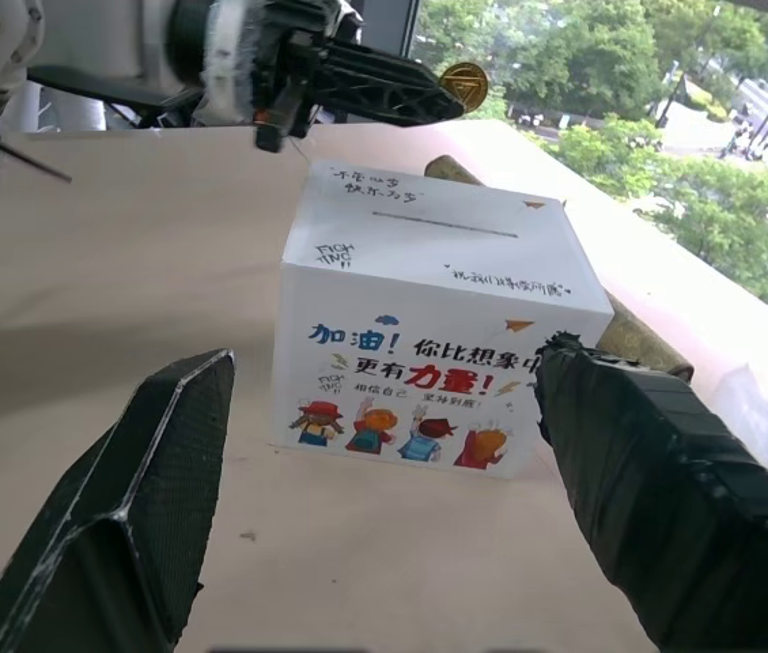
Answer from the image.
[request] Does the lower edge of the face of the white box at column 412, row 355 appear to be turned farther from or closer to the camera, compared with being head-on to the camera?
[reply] farther from the camera
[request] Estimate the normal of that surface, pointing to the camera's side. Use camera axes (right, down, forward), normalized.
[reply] (0.00, 0.60, -0.80)
